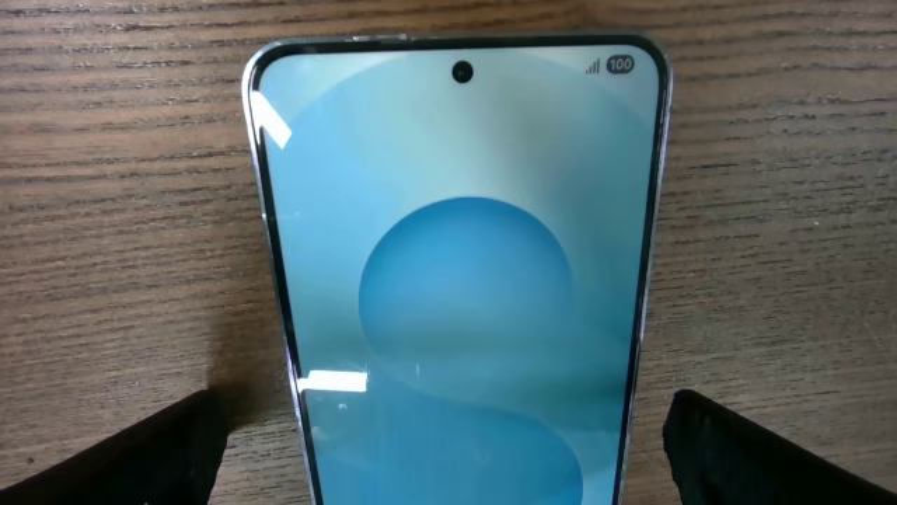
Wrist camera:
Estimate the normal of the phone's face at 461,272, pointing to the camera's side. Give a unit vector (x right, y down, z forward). (0.09, 0.29, -0.95)
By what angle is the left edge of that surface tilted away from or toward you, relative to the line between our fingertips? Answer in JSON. {"direction": "toward", "degrees": 6}
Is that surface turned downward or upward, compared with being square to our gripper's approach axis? up
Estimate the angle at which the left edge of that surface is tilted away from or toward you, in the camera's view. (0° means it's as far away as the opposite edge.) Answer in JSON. {"direction": "toward", "degrees": 7}
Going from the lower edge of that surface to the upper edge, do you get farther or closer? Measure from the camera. closer
